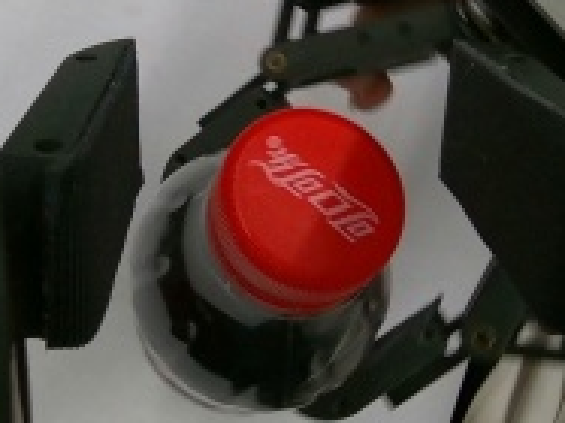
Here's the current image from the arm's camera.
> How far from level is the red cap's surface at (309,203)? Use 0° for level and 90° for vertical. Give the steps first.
Normal (right, down, forward): [0.17, -0.25, -0.95]
Up: [0.21, -0.22, -0.95]
Result: 3°
